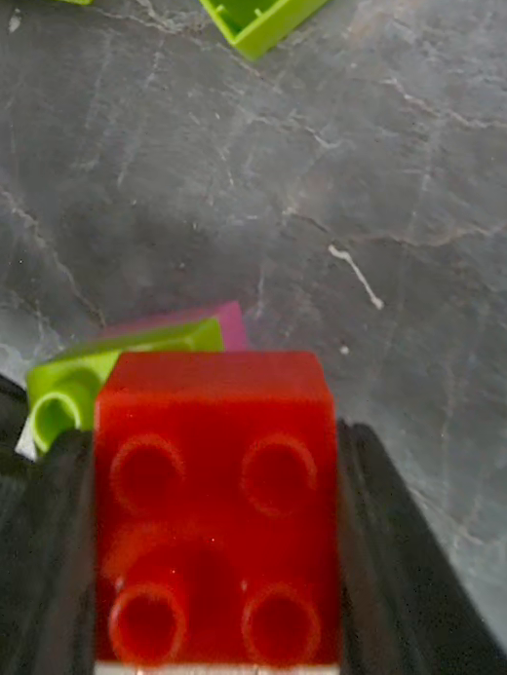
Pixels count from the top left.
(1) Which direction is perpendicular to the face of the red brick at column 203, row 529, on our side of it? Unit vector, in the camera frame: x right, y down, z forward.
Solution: x=0.01, y=0.11, z=-0.99
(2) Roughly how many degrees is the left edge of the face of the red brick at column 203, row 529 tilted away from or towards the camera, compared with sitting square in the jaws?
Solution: 3 deg away
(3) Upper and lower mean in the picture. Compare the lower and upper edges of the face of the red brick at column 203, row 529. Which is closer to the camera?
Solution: upper
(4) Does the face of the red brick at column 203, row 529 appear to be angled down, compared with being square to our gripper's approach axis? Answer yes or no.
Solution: no
